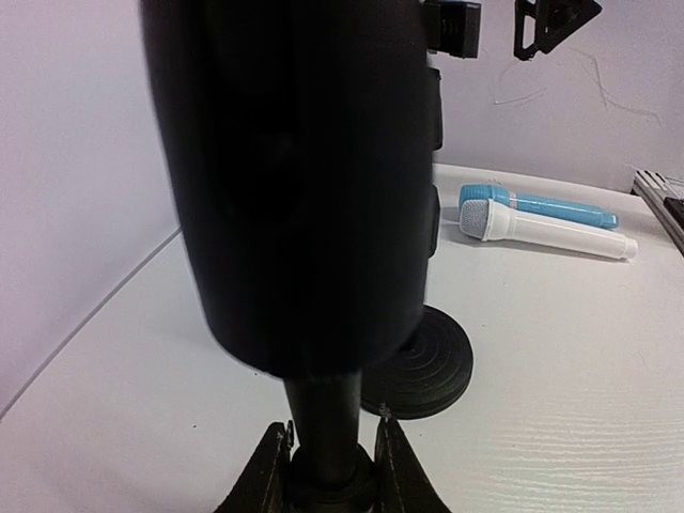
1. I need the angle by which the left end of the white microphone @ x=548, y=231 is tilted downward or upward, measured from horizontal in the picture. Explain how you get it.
Ends: left x=459, y=216; right x=637, y=249
Result: Up by 11 degrees.
